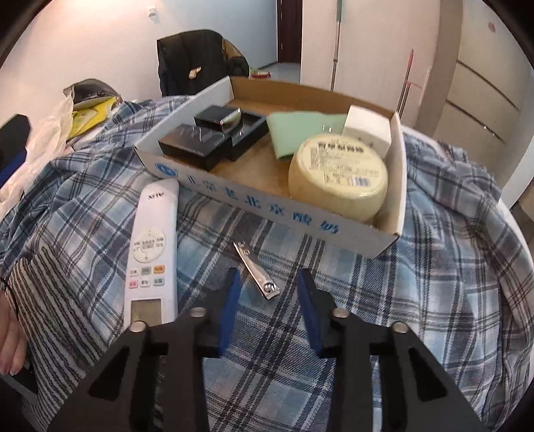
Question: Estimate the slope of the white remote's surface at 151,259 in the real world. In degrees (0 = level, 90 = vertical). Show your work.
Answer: Normal (right, down, forward): x=-0.02, y=-0.60, z=-0.80
Up: x=-0.01, y=-0.60, z=-0.80
Result: 0 degrees

